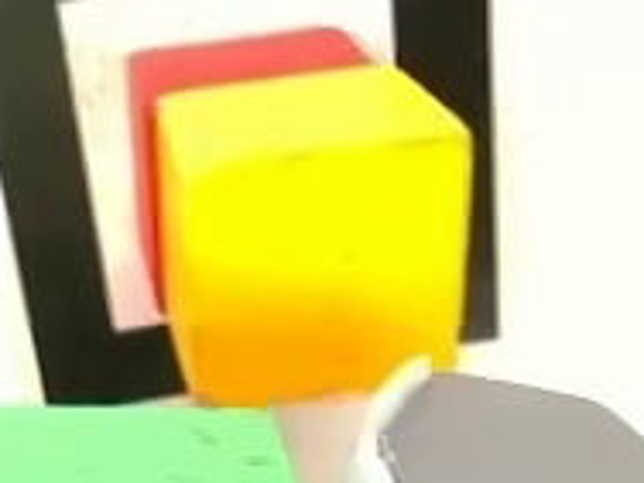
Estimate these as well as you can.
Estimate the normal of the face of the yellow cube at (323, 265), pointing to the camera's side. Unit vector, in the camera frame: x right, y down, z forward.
[0.23, 0.34, -0.91]
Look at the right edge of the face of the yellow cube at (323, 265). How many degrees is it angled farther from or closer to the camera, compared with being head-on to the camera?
14 degrees farther
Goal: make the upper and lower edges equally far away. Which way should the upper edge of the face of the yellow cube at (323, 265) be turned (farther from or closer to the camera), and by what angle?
turn it 22 degrees farther from the camera
